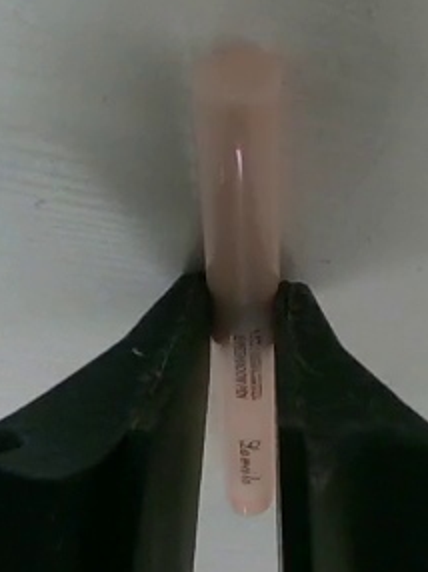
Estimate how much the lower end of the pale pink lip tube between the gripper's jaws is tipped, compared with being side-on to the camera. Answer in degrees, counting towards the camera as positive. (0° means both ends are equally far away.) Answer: -47
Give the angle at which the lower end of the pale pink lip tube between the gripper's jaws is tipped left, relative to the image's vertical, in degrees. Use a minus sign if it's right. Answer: -2
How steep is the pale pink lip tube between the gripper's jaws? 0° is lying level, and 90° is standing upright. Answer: 8 degrees
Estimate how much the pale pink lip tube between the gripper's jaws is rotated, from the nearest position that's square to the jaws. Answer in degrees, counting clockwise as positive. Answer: 0
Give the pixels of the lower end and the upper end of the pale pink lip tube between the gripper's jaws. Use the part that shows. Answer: (251,515) and (235,44)
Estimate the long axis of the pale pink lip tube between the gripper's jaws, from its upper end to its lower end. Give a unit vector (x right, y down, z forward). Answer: [0.05, 0.73, 0.69]
